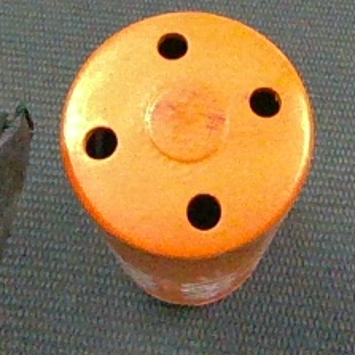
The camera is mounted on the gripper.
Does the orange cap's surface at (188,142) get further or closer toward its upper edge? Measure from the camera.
further
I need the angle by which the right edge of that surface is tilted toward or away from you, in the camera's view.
away by 3°
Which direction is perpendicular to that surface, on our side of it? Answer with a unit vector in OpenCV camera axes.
(0.03, -0.30, -0.95)
